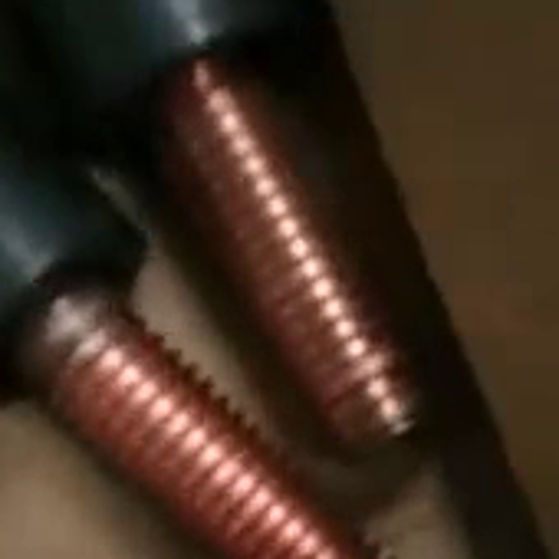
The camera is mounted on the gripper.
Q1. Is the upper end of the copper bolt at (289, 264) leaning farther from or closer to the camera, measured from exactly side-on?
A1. farther

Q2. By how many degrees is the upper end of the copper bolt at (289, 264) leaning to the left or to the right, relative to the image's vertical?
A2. left by 29 deg

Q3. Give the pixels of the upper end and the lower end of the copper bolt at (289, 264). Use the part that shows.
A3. (181, 66) and (387, 443)

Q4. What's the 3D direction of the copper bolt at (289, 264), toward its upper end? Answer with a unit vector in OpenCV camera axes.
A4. [-0.45, -0.85, 0.29]

